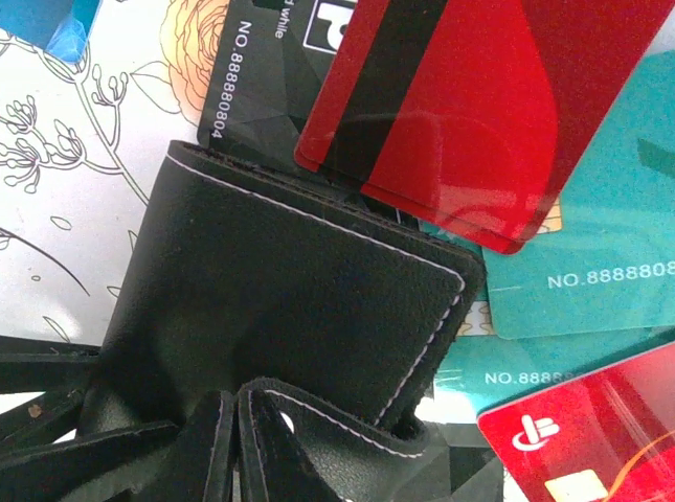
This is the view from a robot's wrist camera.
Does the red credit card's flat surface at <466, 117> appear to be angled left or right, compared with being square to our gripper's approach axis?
left
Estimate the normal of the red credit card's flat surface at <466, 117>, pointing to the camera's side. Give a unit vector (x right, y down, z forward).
[-0.04, 0.19, -0.98]
